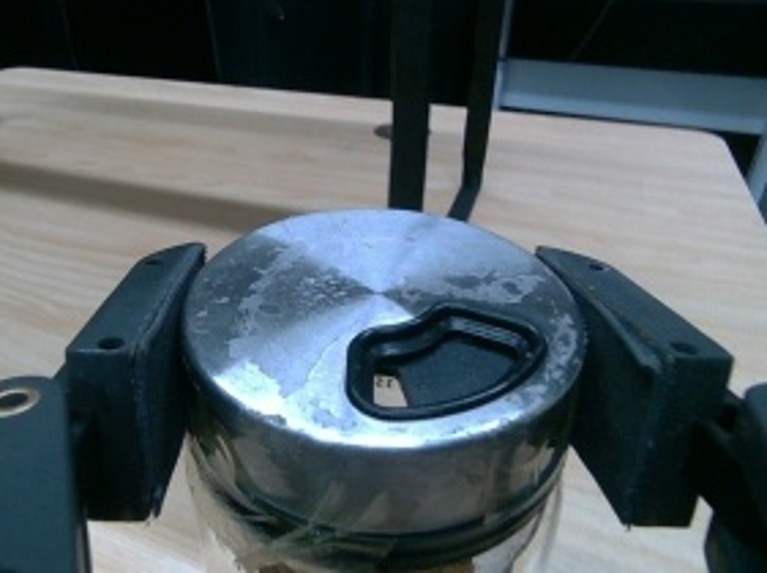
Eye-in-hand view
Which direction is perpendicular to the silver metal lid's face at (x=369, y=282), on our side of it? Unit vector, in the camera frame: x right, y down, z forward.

x=0.05, y=-0.81, z=-0.59

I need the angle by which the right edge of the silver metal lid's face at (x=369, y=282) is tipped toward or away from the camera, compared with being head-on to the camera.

Away from the camera by 4 degrees.

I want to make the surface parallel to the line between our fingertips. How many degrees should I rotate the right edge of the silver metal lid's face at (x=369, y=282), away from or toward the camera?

Turn it away from the camera by 1 degree.

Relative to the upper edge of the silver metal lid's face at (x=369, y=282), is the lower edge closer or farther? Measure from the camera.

Closer.

